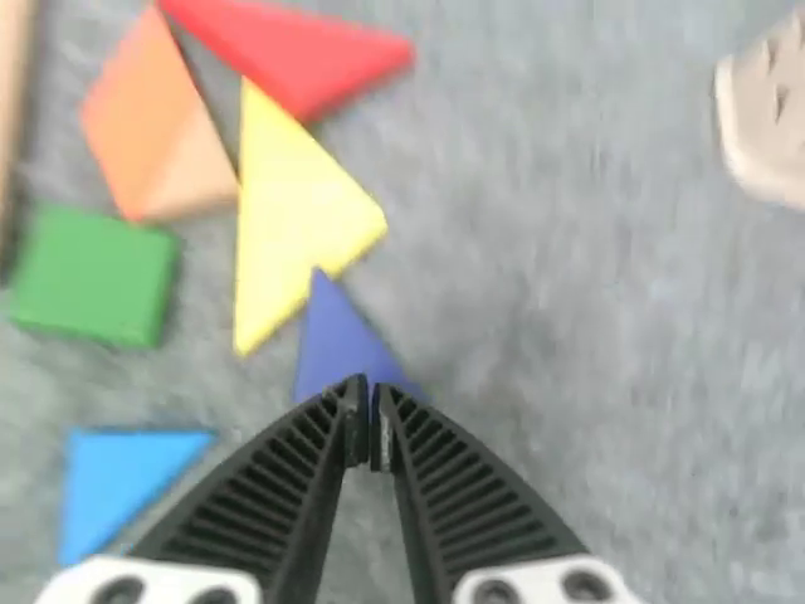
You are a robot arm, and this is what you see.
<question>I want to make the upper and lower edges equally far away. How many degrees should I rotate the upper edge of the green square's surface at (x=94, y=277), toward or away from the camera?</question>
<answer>turn it toward the camera by 21°</answer>
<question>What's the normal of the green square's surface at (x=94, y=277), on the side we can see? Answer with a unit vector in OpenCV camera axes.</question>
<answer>(0.39, -0.32, -0.86)</answer>
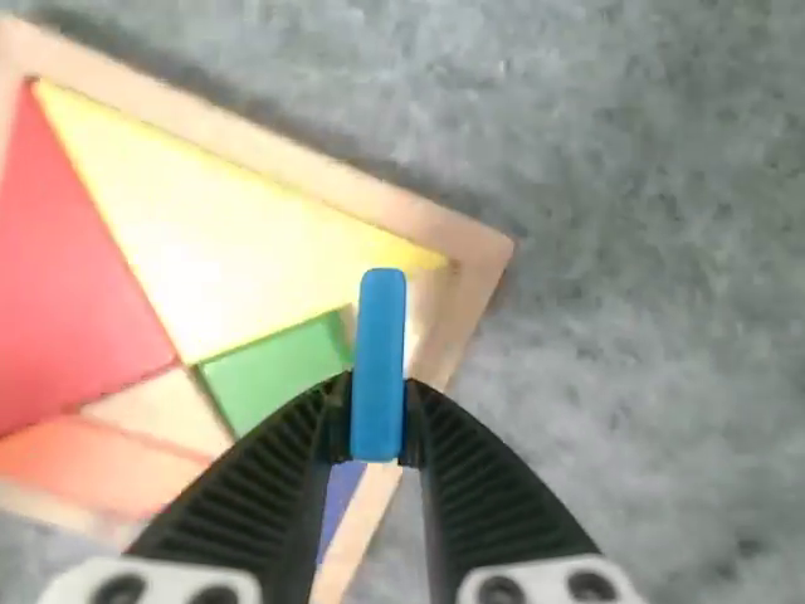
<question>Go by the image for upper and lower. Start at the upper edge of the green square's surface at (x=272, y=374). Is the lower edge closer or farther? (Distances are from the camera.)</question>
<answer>farther</answer>
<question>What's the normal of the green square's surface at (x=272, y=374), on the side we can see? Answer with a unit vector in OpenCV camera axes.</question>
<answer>(0.02, 0.34, -0.94)</answer>
